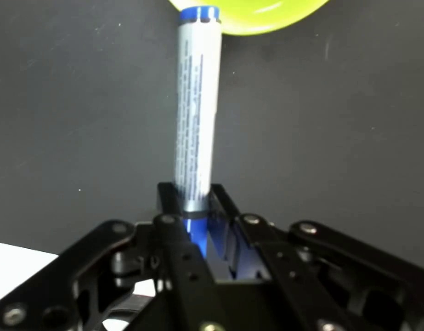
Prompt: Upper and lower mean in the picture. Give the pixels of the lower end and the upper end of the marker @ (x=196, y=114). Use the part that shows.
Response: (x=191, y=212) and (x=202, y=6)

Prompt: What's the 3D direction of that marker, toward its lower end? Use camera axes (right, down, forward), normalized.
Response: [-0.06, 0.95, 0.29]

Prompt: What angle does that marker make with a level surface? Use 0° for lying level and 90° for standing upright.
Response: 20°

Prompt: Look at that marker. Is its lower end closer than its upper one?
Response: No

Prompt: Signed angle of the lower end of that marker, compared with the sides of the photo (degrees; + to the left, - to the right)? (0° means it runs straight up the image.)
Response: 3

